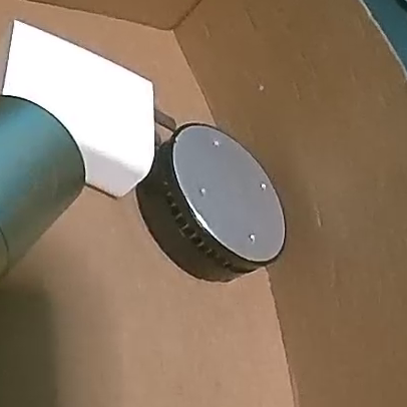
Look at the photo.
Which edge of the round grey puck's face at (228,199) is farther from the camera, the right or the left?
the right edge

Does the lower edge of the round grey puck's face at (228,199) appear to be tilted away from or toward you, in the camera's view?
toward me

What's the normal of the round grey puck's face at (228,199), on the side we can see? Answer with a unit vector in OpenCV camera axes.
x=0.60, y=-0.46, z=-0.66

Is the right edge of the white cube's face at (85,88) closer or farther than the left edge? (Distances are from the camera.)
farther

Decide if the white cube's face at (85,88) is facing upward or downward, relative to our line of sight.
upward

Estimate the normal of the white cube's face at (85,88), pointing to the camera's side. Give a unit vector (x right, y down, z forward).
x=0.63, y=-0.44, z=-0.64

